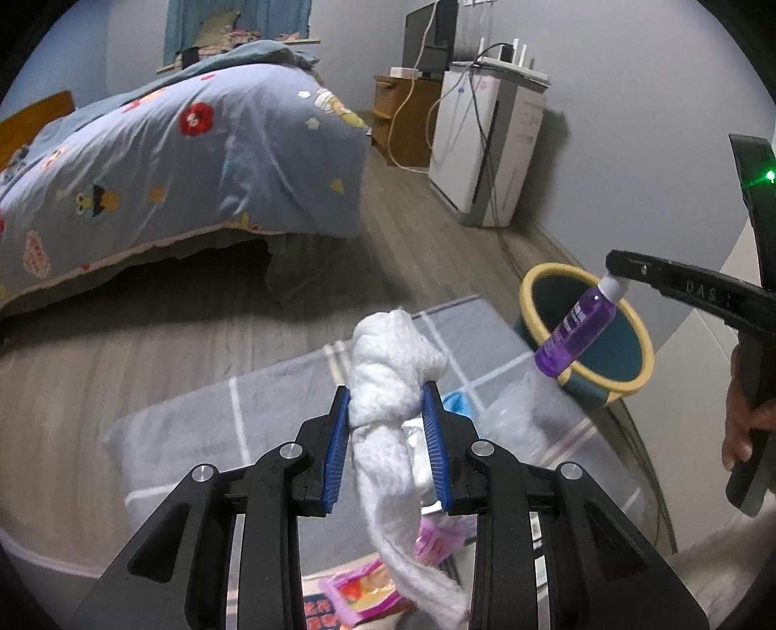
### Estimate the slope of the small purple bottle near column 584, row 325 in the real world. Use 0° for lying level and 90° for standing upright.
77 degrees.

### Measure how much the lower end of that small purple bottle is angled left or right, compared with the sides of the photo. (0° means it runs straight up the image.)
Left by 39 degrees.

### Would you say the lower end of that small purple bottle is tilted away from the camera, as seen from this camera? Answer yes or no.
Yes.

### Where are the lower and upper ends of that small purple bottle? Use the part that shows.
column 542, row 372 and column 622, row 275

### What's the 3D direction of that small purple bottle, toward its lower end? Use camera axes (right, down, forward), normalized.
[-0.30, 0.72, 0.62]

